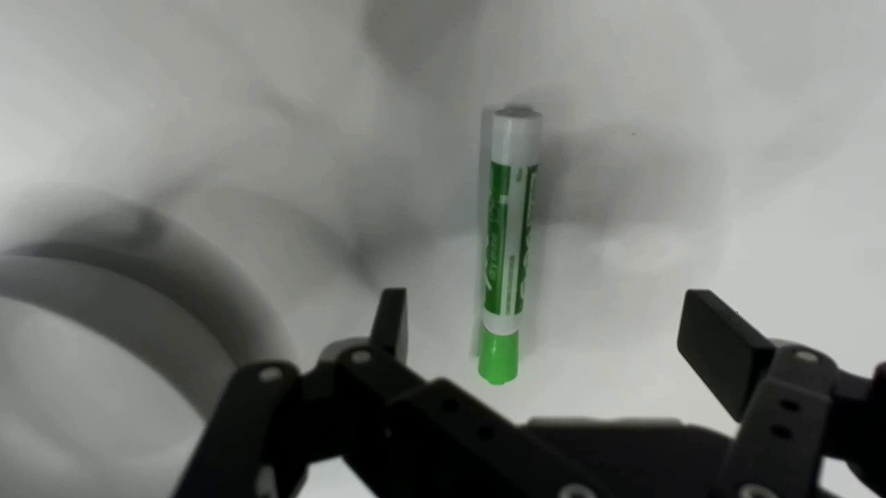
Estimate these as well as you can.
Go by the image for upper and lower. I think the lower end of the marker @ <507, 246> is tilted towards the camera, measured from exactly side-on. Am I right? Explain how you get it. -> Ends: lower <495, 384>; upper <519, 107>
Axis, upper to lower (right, down, forward): [-0.02, 0.90, 0.44]
Result: Nope
